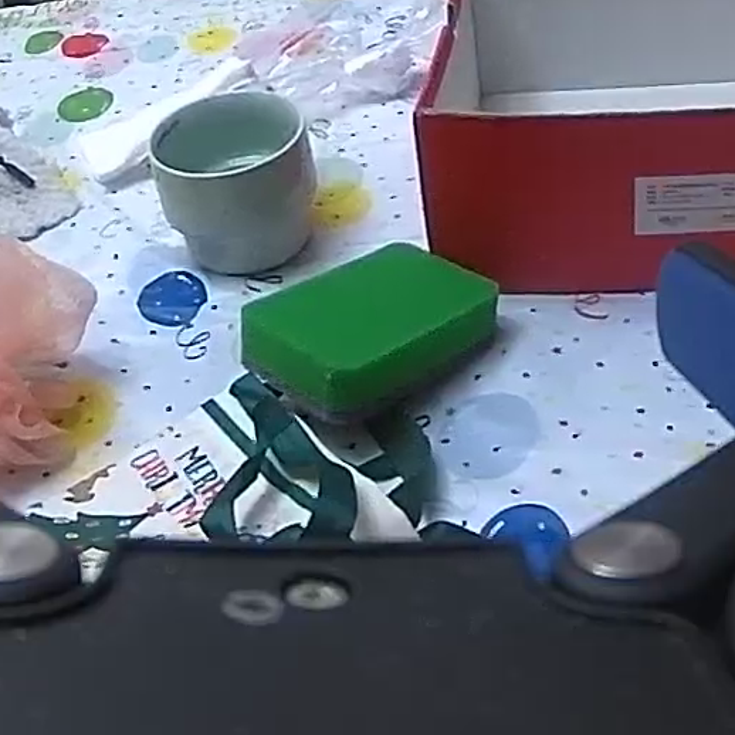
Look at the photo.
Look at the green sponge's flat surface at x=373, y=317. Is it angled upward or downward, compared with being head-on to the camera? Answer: up
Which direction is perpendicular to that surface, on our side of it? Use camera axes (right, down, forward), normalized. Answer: [0.02, -0.81, -0.59]
